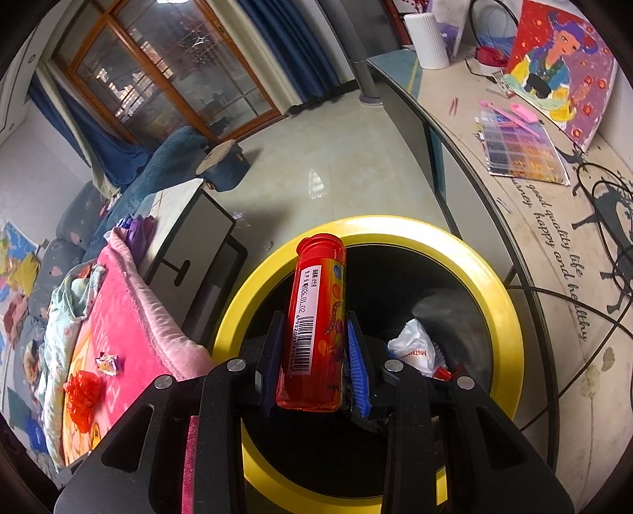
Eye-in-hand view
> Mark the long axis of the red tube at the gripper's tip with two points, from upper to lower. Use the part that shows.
(x=323, y=233) and (x=307, y=410)
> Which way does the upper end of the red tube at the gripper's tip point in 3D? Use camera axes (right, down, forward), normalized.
(0.08, -0.79, 0.60)
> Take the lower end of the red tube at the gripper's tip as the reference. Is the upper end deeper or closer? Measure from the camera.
Deeper.
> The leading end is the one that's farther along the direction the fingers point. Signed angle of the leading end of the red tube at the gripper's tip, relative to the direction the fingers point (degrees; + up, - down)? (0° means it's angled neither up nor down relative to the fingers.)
39
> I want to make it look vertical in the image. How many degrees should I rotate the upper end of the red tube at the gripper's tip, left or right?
Turn it 5 degrees left.
